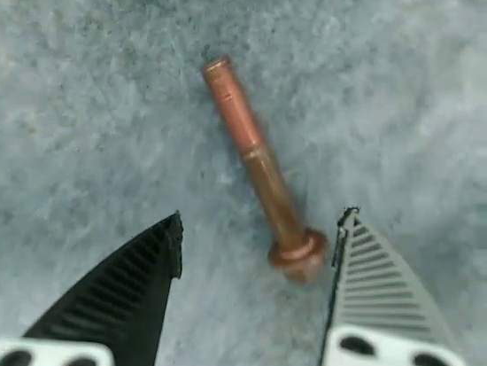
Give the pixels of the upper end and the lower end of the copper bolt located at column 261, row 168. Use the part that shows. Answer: column 213, row 60 and column 310, row 279
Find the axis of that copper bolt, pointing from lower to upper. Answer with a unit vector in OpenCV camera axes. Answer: [-0.40, -0.87, -0.28]
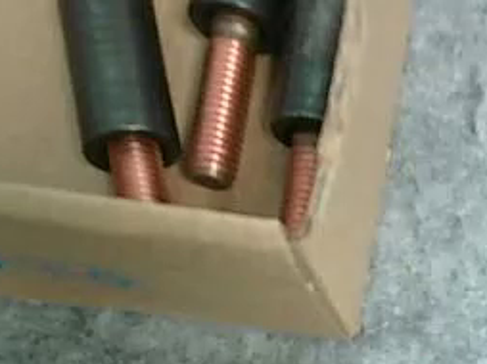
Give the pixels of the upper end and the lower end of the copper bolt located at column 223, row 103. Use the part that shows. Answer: column 239, row 13 and column 209, row 187
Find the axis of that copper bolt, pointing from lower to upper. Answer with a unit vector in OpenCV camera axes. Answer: [0.21, -0.96, 0.16]
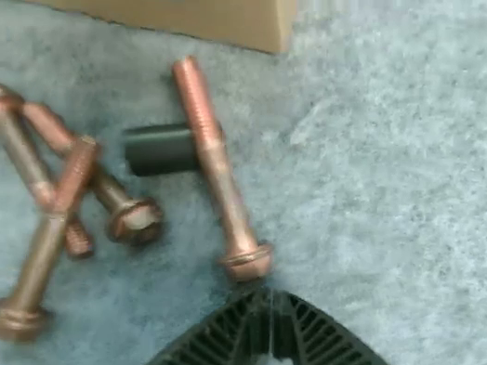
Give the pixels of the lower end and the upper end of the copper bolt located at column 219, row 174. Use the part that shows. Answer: column 251, row 279 and column 183, row 58
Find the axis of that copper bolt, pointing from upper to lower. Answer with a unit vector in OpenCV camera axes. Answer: [0.29, 0.95, -0.15]
